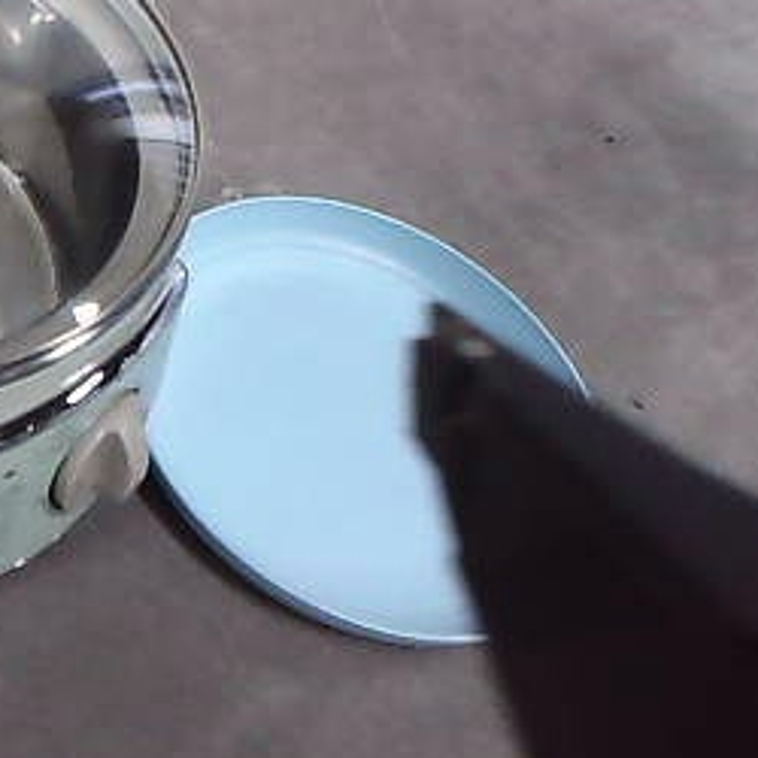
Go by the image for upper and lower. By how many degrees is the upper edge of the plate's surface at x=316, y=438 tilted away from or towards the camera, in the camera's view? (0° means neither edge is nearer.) Away by 36 degrees.
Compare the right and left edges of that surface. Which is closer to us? Left.
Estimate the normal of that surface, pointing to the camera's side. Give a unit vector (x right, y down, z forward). [0.39, -0.58, -0.71]
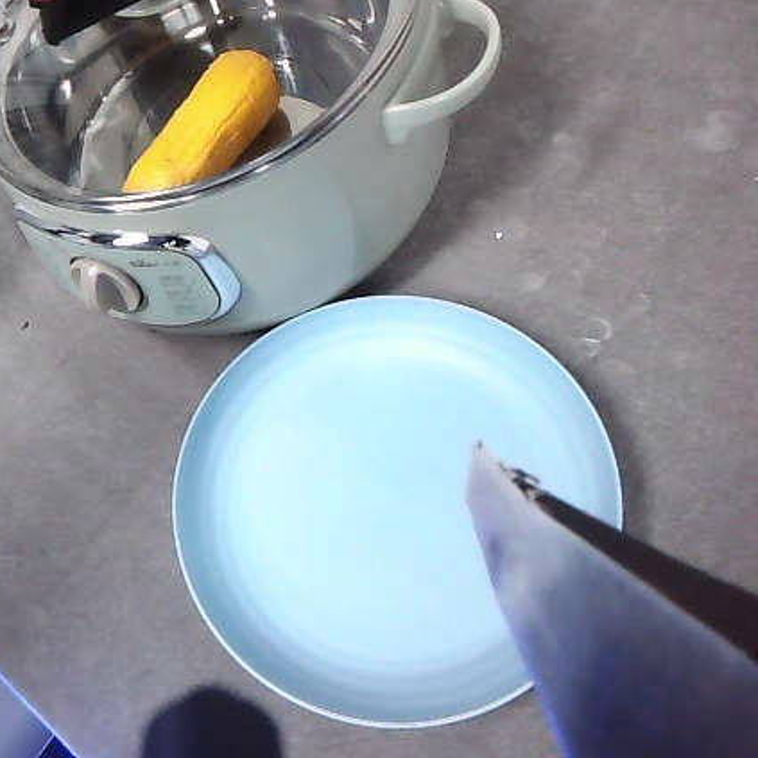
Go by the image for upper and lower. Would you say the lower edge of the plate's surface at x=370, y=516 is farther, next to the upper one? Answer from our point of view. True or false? False.
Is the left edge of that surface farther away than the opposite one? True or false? True.
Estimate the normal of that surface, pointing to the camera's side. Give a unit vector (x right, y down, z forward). [-0.13, -0.42, -0.90]
